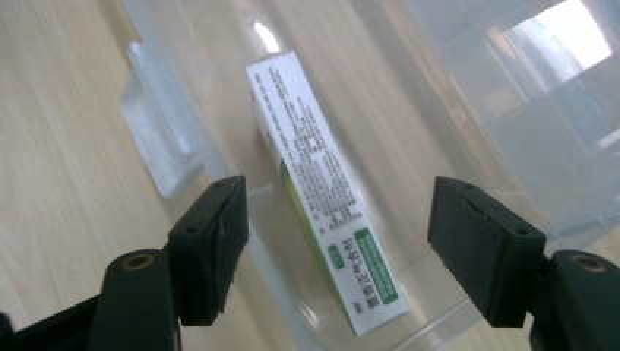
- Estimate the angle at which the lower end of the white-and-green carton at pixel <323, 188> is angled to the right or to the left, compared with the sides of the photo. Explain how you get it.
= Ends: lower <385, 325>; upper <263, 58>
Result: Right by 25 degrees
